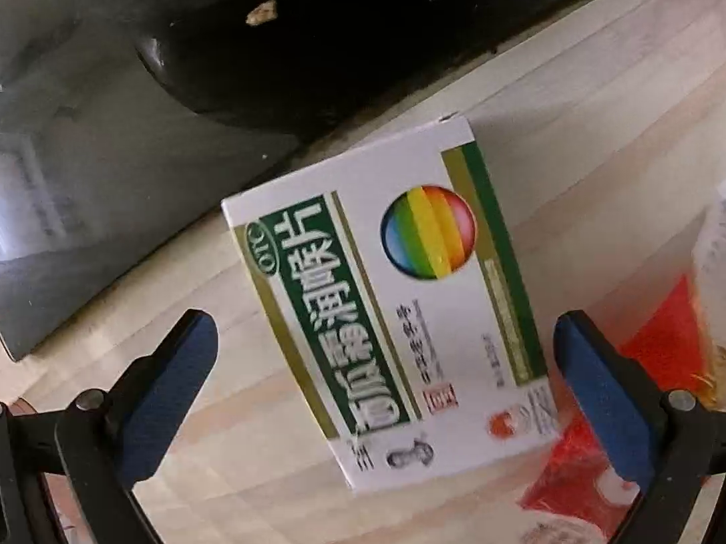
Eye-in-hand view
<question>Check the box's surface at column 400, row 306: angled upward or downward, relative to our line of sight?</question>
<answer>down</answer>
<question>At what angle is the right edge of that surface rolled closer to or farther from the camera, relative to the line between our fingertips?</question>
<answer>farther by 1 degree</answer>
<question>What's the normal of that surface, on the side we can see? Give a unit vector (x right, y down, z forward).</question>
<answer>(-0.03, 0.22, -0.98)</answer>
